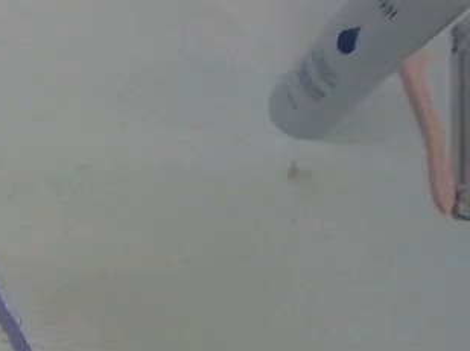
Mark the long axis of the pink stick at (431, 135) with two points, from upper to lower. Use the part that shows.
(412, 55) and (449, 213)
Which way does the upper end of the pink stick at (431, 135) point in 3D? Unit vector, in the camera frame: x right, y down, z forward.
[-0.23, -0.91, 0.34]
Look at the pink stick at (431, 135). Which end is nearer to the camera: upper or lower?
Lower.
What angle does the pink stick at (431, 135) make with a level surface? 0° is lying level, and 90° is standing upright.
0°.
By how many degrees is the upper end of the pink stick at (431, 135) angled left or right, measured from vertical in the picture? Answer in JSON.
{"direction": "left", "degrees": 13}
